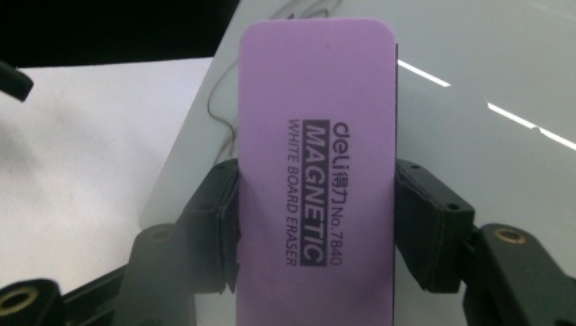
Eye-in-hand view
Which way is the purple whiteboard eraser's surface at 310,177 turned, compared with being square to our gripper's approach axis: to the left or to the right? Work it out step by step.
Normal (right, down, forward): [-0.12, 0.00, -0.99]
Fingers: [-0.01, -0.31, 0.95]
Result: left
